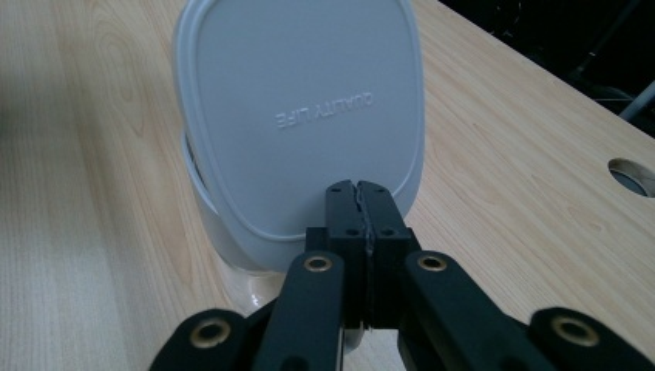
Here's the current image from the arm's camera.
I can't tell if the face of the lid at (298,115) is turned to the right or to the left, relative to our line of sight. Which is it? Right.
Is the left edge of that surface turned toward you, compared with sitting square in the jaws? Yes.
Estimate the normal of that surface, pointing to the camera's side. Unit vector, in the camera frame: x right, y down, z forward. (0.46, 0.25, -0.85)
